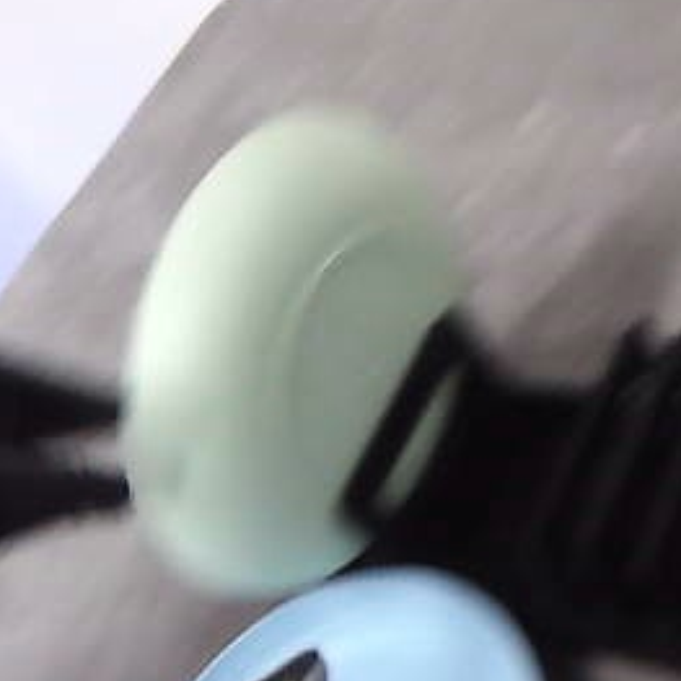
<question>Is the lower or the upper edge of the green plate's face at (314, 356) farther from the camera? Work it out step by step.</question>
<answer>Normal (right, down, forward): x=0.80, y=0.23, z=-0.55
Result: the lower edge</answer>
